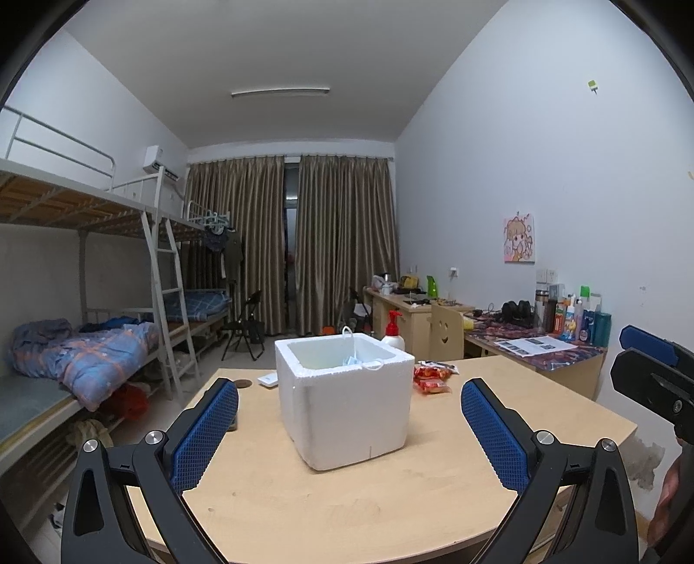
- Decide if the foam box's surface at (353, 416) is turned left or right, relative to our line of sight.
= Right.
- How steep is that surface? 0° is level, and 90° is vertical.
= 89°.
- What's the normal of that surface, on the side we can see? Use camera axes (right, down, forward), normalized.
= [0.33, 0.03, -0.94]
